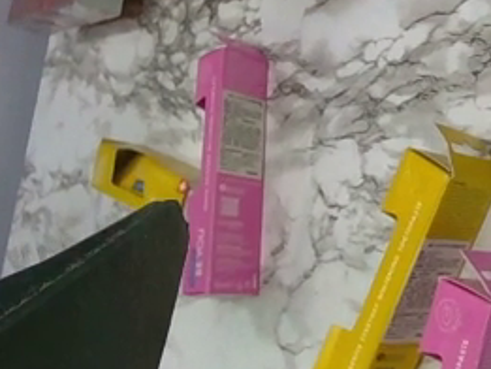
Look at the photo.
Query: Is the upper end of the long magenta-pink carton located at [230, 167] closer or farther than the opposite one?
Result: farther
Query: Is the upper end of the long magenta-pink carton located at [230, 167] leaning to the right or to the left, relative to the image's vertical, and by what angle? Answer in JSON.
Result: {"direction": "right", "degrees": 3}
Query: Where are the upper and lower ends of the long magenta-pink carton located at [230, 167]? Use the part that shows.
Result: [237, 42] and [224, 294]
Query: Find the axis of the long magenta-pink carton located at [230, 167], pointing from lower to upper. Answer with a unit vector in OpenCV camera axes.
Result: x=0.04, y=-0.98, z=0.19
